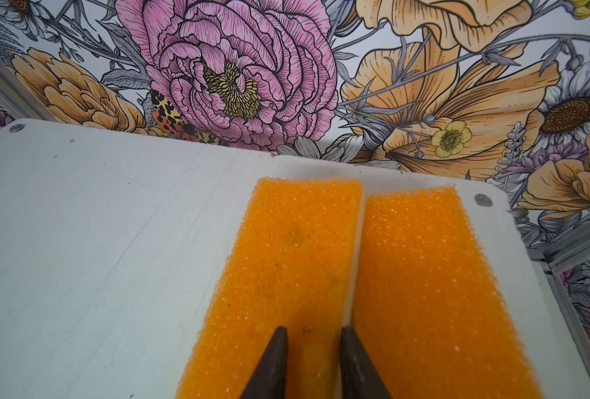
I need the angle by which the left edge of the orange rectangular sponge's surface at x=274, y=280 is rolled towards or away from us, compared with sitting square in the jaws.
away by 7°

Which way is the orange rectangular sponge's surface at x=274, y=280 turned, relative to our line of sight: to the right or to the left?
left

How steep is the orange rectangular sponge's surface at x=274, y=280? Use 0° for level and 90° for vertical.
5°

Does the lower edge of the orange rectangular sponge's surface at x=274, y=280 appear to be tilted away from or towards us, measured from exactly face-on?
towards

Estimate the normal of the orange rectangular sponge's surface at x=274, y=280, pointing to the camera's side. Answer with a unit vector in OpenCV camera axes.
[-0.18, -0.63, -0.76]

